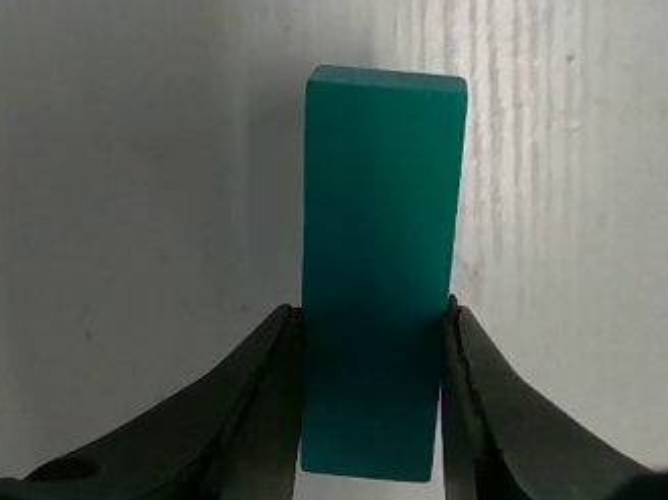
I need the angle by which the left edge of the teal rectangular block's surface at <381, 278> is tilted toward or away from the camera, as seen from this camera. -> 1 degree away from the camera
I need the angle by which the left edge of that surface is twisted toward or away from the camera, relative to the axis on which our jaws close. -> 1 degree toward the camera
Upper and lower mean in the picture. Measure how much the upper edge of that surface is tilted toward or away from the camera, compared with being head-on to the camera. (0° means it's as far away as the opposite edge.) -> 22 degrees toward the camera
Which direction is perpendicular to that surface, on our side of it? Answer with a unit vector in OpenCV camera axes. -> (-0.08, 0.35, -0.93)
